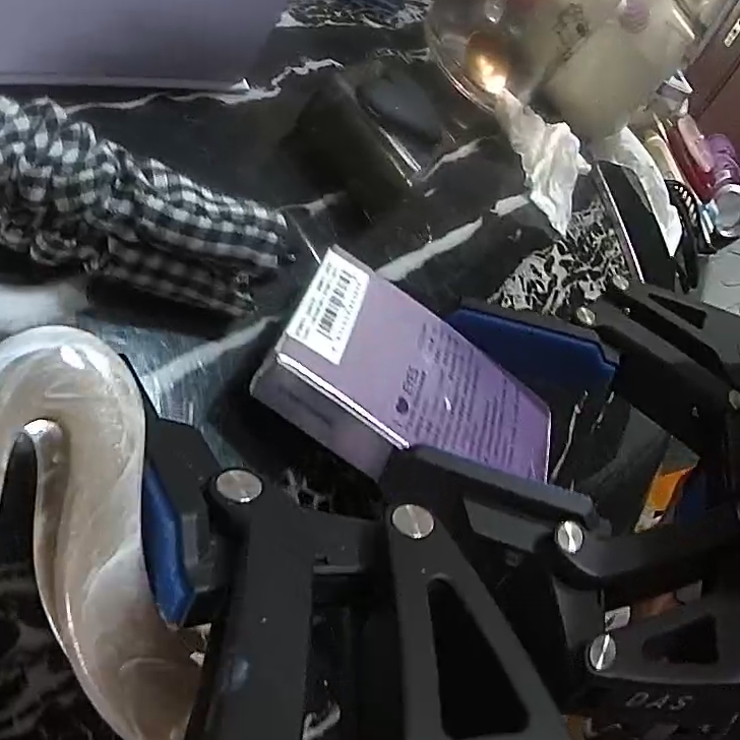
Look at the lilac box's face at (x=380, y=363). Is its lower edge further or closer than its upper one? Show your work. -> Normal (right, down, forward): (0.53, -0.55, -0.65)
Result: closer
